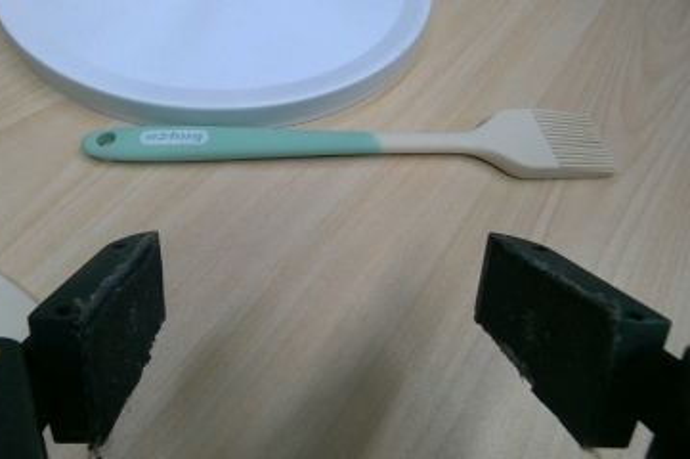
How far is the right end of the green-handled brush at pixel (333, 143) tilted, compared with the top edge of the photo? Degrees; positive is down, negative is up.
0
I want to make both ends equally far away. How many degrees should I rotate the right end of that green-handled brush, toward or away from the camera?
Turn it toward the camera by 17 deg.
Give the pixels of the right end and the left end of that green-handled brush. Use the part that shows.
(622, 142) and (81, 146)
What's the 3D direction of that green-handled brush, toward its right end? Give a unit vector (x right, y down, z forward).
[0.97, -0.03, 0.24]
